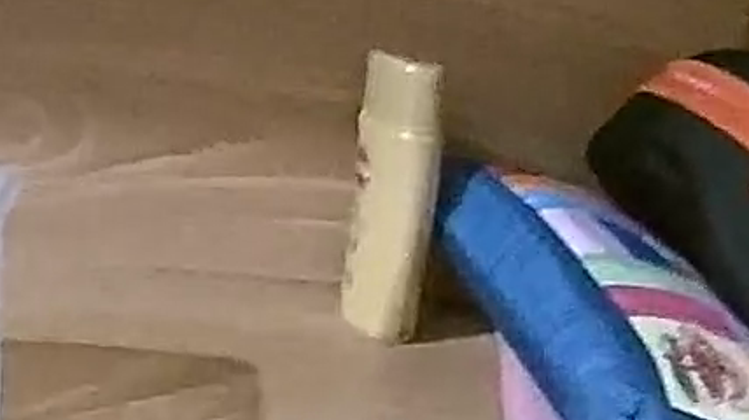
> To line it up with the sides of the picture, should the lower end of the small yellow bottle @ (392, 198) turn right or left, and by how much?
turn it right by 7 deg
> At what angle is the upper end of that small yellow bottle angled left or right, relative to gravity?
0 deg
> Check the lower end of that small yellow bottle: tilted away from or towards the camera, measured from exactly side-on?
away
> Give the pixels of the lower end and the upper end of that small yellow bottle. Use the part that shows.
(371, 341) and (407, 55)
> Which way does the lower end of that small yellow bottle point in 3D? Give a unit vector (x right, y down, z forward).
[-0.16, 0.95, 0.28]
